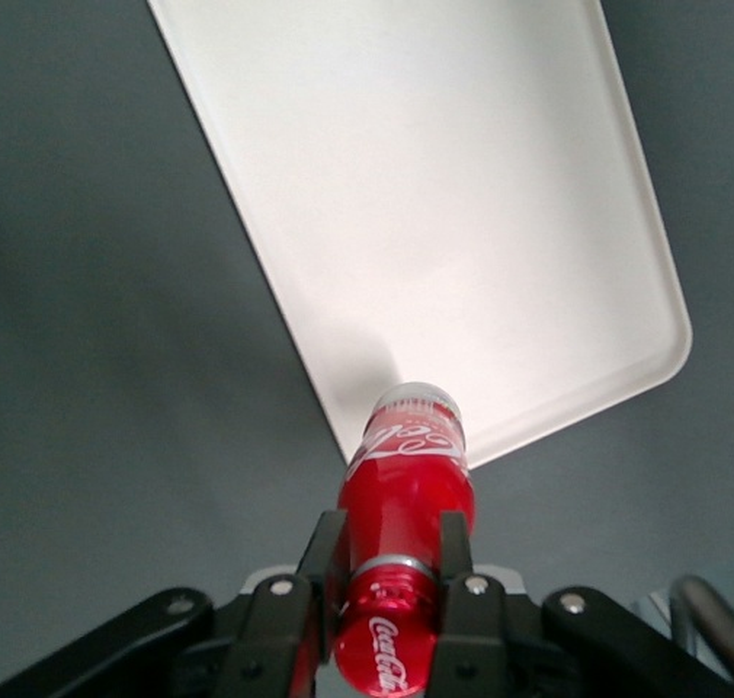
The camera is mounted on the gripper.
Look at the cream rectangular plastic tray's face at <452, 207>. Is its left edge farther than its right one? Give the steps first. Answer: Normal (right, down, forward): x=0.09, y=0.14, z=-0.99
Result: Nope
